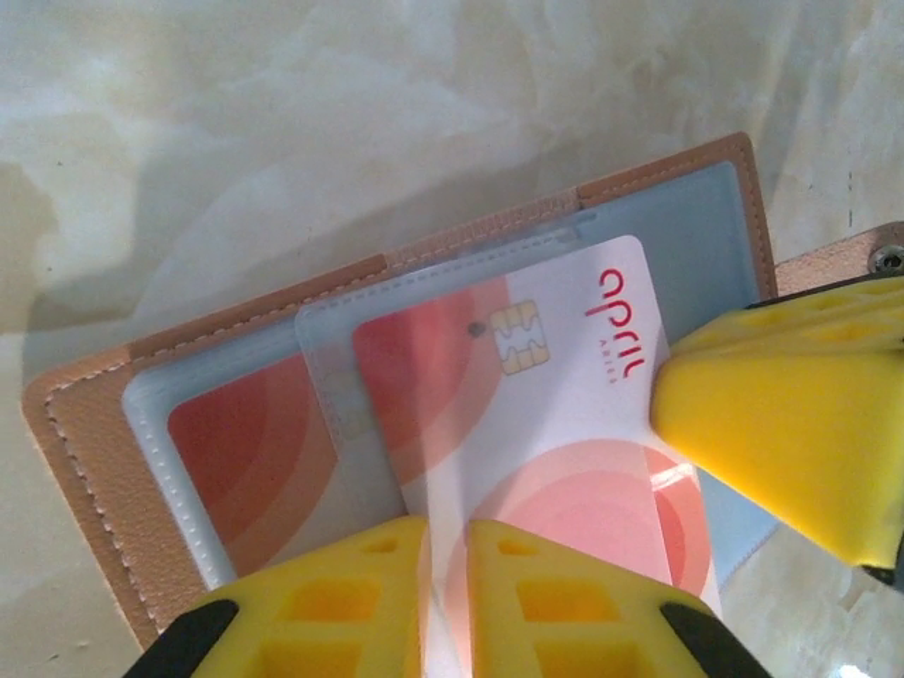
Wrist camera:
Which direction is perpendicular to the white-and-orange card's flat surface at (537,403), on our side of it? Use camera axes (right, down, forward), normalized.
(0.27, 0.10, -0.96)
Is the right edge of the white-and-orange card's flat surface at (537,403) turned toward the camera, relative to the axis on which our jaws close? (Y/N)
N
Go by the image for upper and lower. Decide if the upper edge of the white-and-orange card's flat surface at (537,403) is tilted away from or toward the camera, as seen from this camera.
Toward the camera
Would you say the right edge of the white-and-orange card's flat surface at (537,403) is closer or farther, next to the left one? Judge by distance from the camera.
Farther
